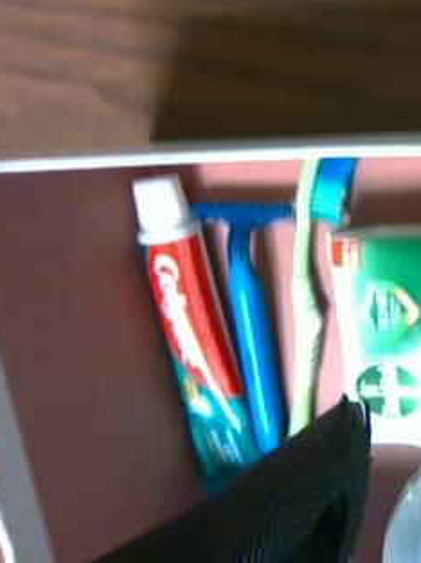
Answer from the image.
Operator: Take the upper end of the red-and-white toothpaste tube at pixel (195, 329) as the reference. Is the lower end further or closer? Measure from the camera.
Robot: further
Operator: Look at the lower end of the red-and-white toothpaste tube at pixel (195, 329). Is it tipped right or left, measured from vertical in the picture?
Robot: right
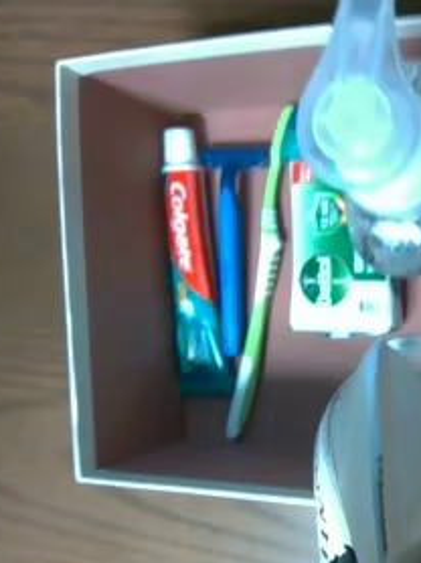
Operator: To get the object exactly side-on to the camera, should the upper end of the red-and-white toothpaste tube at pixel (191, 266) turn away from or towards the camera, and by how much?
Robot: turn it 2 degrees away from the camera
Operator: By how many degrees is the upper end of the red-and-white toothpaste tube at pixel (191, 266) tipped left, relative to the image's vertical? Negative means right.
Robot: 5
